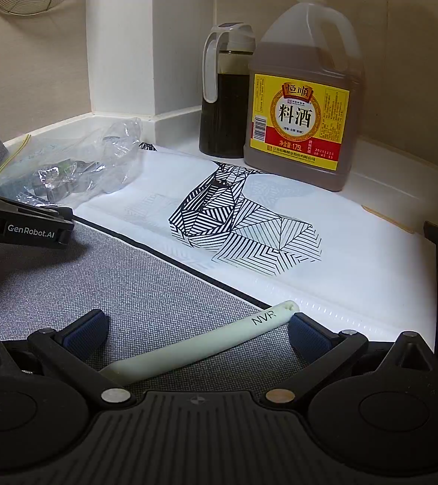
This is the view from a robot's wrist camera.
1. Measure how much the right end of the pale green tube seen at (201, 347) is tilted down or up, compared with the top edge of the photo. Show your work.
Ends: right (298, 306); left (102, 378)
Result: 20 degrees up
